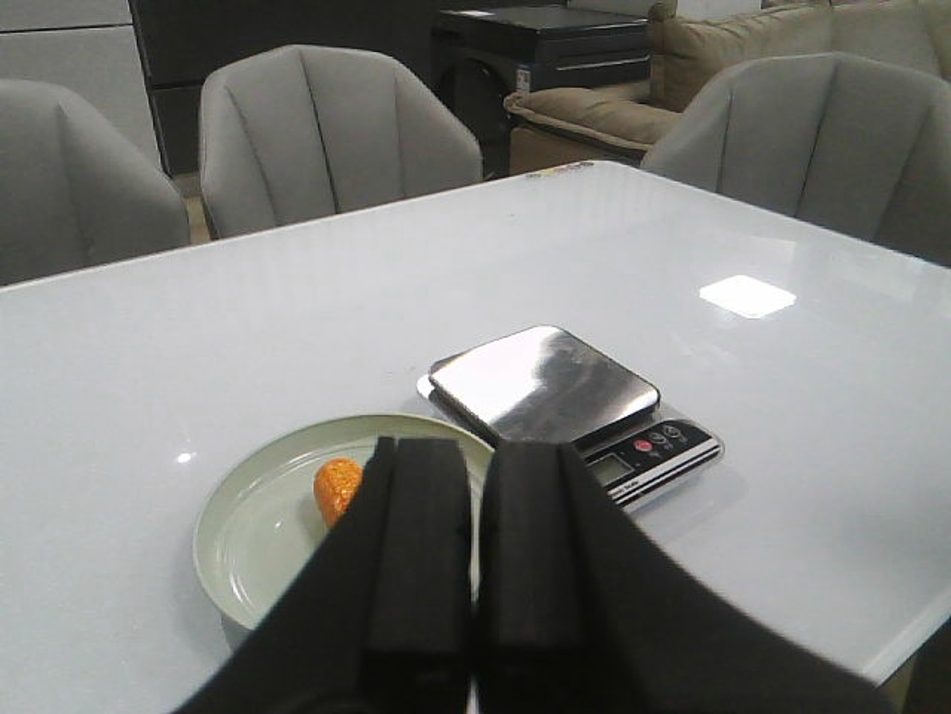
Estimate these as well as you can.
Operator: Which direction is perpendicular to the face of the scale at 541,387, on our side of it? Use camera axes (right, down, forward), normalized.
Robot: x=0.01, y=-0.85, z=-0.53
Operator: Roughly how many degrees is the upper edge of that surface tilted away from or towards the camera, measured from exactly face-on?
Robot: away by 56 deg
